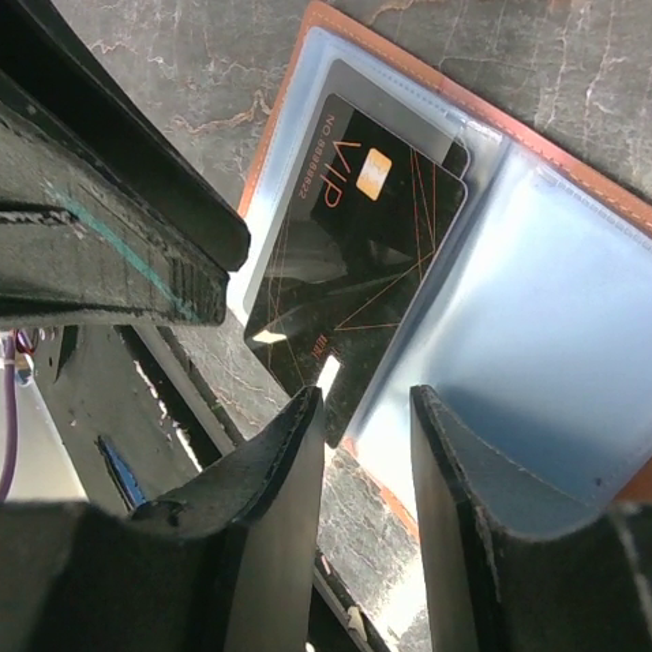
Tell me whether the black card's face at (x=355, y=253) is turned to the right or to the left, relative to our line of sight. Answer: left
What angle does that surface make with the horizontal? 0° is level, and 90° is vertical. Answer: 1 degree
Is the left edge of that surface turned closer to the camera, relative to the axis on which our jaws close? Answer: no
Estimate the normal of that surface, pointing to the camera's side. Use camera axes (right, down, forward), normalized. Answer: [-0.75, 0.08, -0.66]
